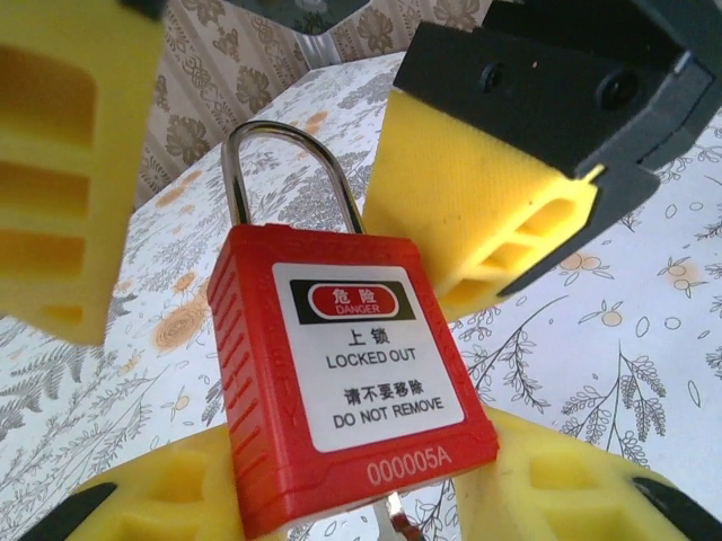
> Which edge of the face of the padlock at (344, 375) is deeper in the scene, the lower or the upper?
upper
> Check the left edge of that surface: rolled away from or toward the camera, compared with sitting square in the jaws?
toward
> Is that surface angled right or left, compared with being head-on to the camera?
right
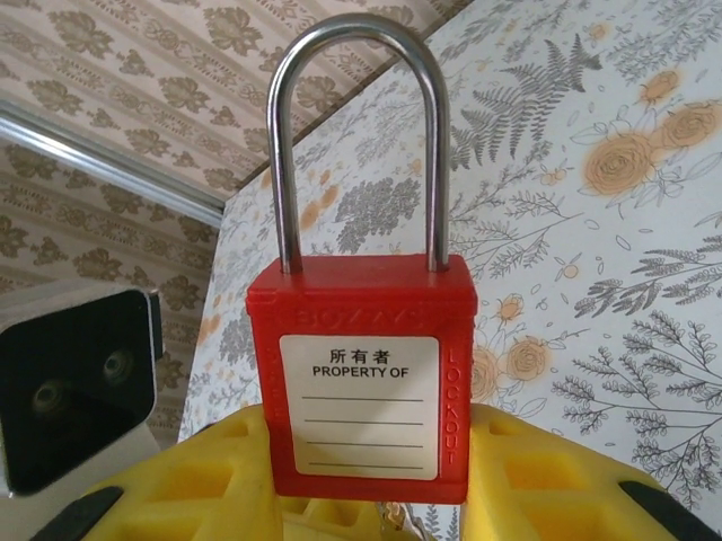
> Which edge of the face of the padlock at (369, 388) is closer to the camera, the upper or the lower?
upper
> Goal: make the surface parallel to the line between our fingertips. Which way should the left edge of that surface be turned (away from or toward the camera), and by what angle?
turn it 3 degrees toward the camera
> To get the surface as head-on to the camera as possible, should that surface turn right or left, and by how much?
turn it 3 degrees right
